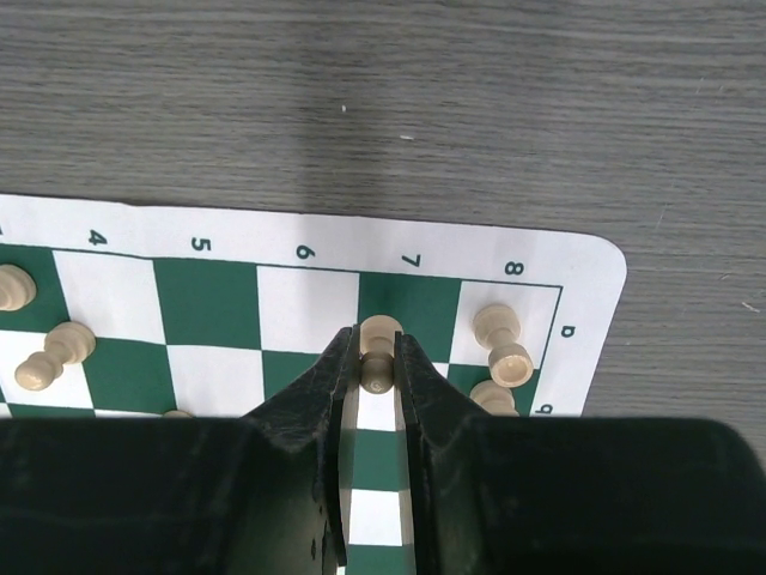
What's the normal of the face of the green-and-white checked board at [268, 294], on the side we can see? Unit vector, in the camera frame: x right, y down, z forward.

x=-0.01, y=0.43, z=-0.90

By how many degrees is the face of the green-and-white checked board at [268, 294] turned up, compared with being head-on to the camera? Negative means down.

-27

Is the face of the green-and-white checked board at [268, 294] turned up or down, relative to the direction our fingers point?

up

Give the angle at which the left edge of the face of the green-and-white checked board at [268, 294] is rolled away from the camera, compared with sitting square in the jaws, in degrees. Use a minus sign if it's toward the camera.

1

